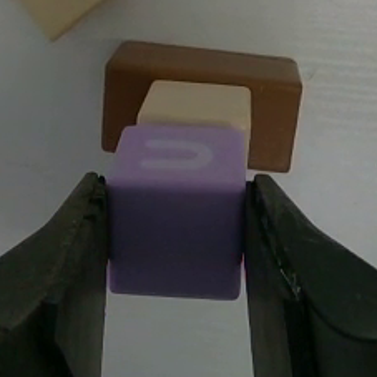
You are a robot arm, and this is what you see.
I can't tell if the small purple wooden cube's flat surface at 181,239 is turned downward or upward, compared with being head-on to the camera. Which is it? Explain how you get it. Normal (right, down, forward): [-0.08, 0.52, -0.85]
Result: Down
